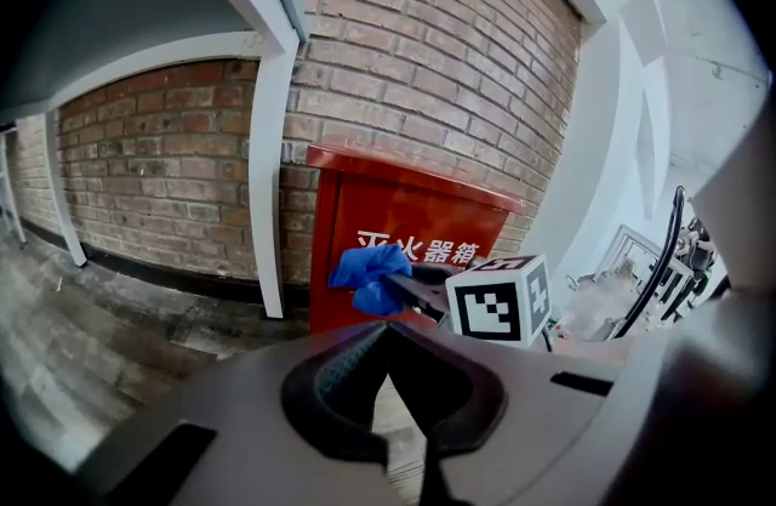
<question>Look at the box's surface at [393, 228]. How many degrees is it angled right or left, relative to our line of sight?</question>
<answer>right by 15 degrees</answer>
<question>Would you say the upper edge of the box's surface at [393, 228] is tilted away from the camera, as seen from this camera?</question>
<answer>nope</answer>
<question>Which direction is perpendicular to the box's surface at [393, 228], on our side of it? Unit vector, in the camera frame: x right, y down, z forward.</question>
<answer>x=0.21, y=0.56, z=-0.80</answer>
